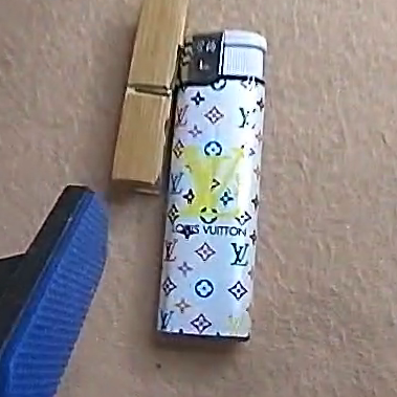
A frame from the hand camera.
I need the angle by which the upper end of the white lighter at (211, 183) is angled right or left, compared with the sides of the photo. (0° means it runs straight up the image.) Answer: right by 5 deg
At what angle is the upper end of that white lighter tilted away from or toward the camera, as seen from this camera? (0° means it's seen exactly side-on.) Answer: away by 13 deg
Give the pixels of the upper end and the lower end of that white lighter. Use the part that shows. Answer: (226, 29) and (197, 337)
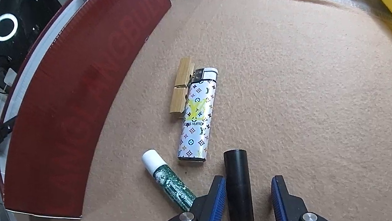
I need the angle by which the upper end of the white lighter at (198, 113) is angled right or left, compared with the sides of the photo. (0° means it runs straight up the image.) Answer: right by 9 deg
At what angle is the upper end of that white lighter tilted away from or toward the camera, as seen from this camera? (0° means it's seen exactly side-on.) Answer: away by 25 deg
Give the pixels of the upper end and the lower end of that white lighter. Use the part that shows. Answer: (207, 66) and (191, 161)
